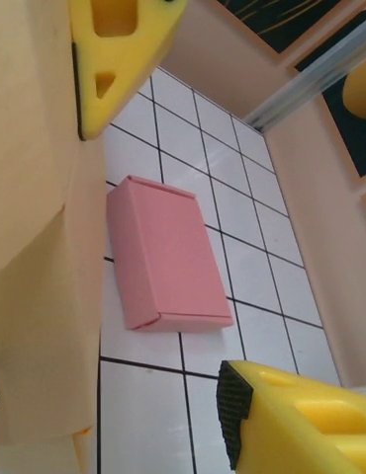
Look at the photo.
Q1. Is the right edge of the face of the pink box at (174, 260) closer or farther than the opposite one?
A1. Farther

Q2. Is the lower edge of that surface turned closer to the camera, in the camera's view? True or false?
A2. True

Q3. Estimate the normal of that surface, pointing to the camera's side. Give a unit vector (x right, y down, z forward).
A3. [0.68, -0.45, -0.58]

